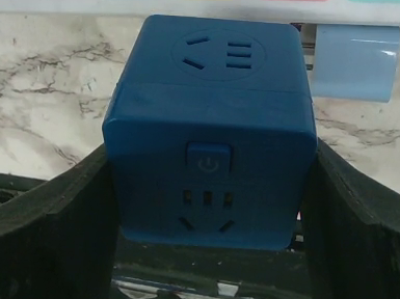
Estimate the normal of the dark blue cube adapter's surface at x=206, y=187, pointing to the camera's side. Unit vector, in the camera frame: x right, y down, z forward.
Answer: [-0.10, 0.65, -0.75]
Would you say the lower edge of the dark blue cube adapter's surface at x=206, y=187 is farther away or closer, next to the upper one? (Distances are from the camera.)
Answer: Farther away
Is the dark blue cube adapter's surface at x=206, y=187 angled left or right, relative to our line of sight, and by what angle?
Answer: 7 degrees left
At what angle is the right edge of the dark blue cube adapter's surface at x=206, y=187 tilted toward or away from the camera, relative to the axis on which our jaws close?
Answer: 2 degrees toward
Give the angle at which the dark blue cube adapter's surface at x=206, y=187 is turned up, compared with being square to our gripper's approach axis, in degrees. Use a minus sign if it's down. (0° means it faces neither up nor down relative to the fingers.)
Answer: 17
